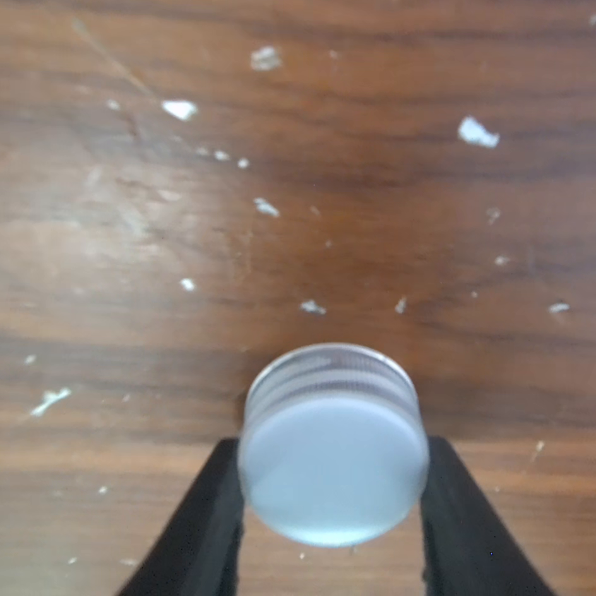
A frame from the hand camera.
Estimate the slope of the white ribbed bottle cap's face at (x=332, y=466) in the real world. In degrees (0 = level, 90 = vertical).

11°.

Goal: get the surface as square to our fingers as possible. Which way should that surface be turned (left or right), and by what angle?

Turn it 1° left.

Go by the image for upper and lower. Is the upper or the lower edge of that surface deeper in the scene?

The lower edge.

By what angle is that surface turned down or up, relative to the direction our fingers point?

13° up.

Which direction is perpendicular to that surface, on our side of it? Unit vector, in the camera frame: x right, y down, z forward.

(-0.03, 0.40, -0.92)

